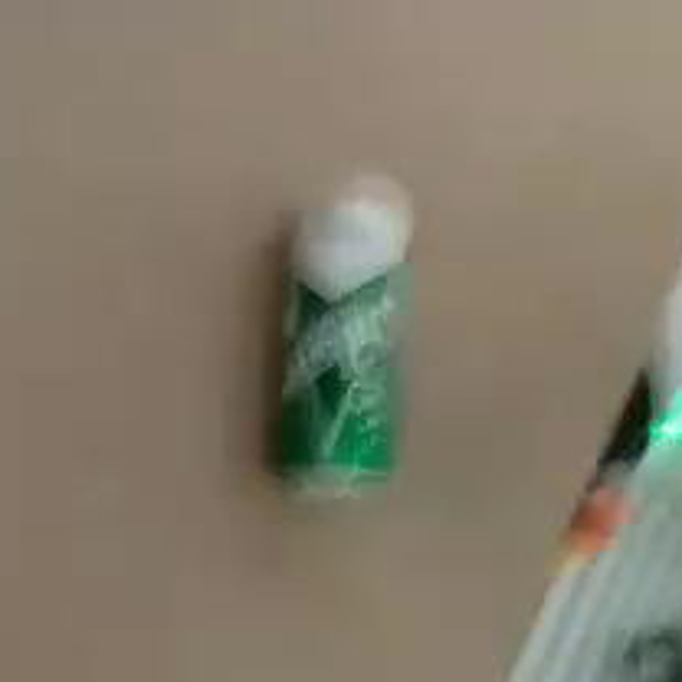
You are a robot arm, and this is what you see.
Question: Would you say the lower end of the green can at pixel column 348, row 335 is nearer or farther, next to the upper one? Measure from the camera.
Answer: nearer

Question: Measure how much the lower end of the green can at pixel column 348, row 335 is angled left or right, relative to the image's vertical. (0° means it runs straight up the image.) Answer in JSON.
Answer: {"direction": "left", "degrees": 4}

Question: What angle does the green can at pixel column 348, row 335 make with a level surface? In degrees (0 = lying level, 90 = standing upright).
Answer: 1°

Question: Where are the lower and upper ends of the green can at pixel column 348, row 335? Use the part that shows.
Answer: column 337, row 495 and column 360, row 176

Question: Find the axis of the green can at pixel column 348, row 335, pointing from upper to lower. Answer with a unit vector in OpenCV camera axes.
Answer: [-0.06, 0.98, -0.20]

